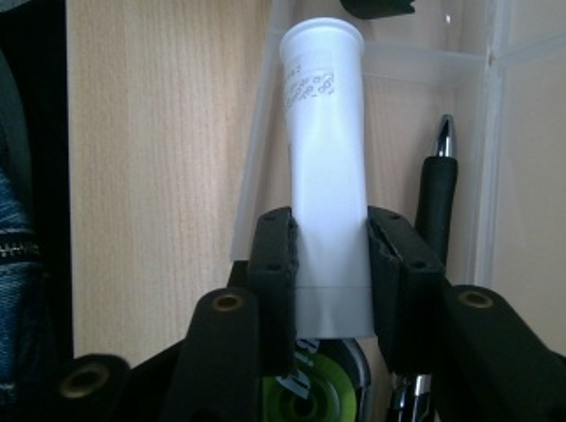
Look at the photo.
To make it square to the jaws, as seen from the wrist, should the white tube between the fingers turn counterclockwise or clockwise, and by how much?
Turn it clockwise by 2°.

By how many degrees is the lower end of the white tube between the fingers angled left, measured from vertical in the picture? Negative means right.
-3

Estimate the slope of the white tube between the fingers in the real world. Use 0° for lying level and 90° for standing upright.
0°.

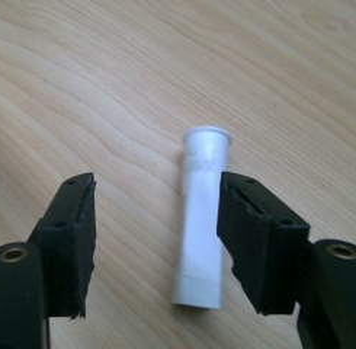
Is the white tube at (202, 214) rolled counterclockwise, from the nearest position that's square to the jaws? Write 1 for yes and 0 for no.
0

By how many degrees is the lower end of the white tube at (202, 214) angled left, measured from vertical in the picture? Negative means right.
4

